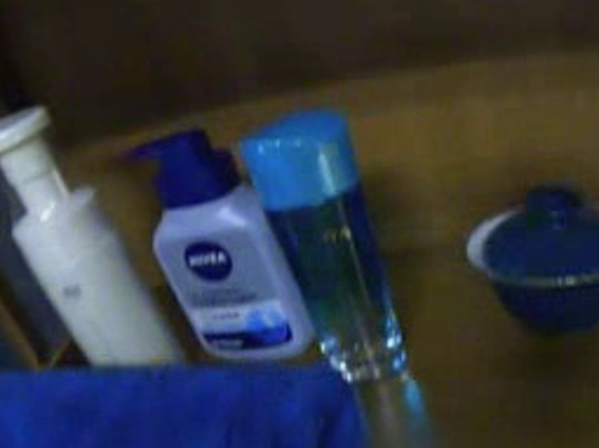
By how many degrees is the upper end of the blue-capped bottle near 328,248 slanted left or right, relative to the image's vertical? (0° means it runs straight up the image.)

20° left

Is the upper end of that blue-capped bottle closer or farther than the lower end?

closer

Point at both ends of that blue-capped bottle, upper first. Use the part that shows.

282,116 and 377,380

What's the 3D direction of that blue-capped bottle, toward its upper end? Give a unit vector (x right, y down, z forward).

(-0.29, -0.83, -0.48)

